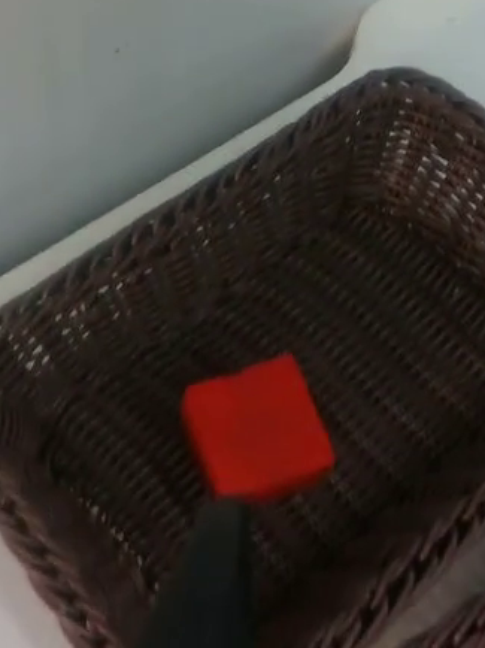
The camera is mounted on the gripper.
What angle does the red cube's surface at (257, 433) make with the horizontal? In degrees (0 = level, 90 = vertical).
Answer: 3 deg
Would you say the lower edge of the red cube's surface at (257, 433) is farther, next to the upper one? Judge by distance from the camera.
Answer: No
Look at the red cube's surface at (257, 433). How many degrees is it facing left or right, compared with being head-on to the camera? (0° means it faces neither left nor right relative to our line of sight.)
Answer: 6 deg right
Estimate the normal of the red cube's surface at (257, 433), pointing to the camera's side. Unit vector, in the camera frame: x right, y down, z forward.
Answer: [0.09, -0.38, -0.92]
